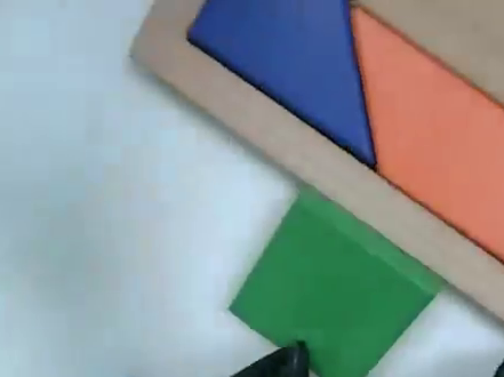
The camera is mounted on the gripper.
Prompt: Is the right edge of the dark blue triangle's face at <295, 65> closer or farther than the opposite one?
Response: closer

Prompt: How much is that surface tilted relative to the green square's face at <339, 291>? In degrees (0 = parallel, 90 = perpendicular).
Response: 4 degrees

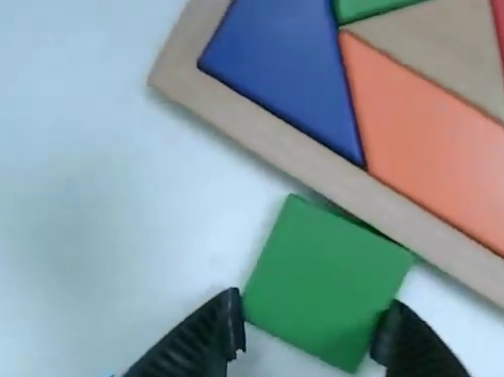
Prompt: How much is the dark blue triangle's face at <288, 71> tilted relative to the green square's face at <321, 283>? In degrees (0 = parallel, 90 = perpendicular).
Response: 3 degrees

